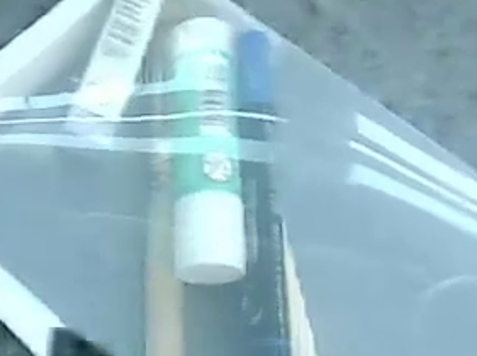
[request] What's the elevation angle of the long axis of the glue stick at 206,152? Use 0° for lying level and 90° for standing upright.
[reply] 1 degree
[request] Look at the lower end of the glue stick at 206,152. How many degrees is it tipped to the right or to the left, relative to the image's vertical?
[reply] To the right by 2 degrees
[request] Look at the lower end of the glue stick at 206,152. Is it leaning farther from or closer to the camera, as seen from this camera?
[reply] Closer to the camera
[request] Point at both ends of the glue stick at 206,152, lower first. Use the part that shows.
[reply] 211,284 and 201,17
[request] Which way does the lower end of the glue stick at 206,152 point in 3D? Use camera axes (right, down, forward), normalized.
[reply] (0.06, 0.91, -0.41)
